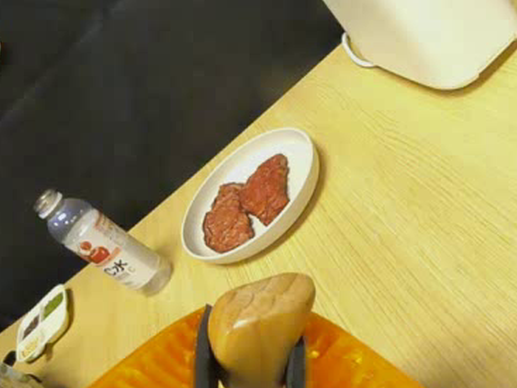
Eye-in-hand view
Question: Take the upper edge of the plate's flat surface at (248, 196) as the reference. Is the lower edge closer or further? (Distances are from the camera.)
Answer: closer

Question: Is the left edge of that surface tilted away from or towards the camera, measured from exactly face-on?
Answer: away

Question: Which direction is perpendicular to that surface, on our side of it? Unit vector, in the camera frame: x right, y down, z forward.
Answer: [-0.65, -0.58, -0.49]

